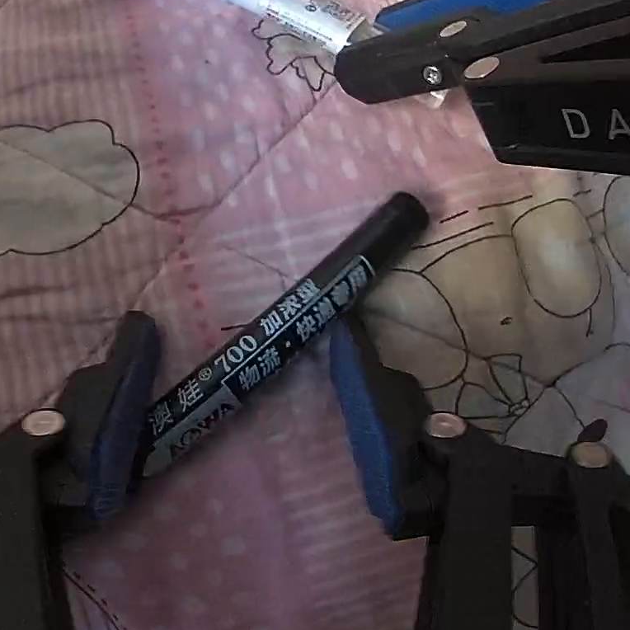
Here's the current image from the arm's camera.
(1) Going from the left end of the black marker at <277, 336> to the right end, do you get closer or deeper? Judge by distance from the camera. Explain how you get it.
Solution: Ends: right <419, 201>; left <128, 461>
Axis, left to right (right, down, forward): (0.69, -0.65, 0.32)
Result: deeper
